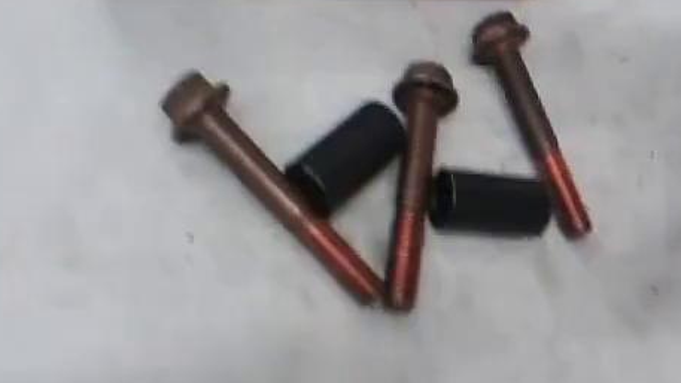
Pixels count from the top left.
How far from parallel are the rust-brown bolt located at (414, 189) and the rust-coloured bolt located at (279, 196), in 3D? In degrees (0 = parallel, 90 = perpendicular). 56 deg
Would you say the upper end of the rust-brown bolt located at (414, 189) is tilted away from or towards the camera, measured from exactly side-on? Away from the camera
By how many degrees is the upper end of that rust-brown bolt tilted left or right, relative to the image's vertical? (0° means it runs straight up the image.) 7 deg right
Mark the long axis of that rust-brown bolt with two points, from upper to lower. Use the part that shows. (430, 62) and (399, 310)
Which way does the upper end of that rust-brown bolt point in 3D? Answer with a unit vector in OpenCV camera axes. [0.15, -0.89, 0.43]
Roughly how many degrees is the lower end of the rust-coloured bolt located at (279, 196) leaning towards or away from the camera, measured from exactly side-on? 4 deg towards the camera
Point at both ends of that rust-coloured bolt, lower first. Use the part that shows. (376, 299) and (174, 85)
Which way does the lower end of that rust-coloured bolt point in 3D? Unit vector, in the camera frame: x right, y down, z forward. [0.68, 0.73, -0.01]
